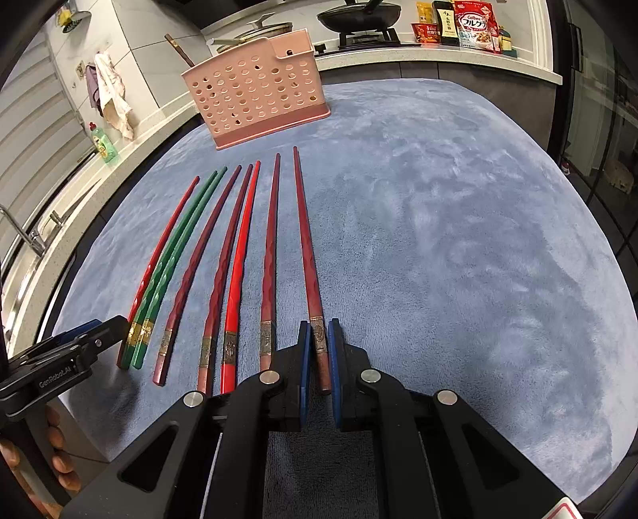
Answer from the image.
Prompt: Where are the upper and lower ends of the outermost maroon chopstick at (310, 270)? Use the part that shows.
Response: (295, 146) and (327, 393)

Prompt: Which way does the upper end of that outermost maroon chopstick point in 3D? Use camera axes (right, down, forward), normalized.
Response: x=-0.12, y=-0.74, z=0.66

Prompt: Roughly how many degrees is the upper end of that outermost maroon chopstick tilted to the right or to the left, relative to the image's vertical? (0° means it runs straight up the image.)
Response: To the left by 7 degrees

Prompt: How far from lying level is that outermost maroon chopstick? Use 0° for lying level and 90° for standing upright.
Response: 1 degree

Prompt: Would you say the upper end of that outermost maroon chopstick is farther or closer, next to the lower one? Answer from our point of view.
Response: Farther

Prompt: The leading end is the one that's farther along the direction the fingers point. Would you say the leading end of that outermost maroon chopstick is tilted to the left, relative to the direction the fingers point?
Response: Yes

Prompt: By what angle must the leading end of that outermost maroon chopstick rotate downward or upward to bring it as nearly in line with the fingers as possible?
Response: Turn it downward by 36 degrees

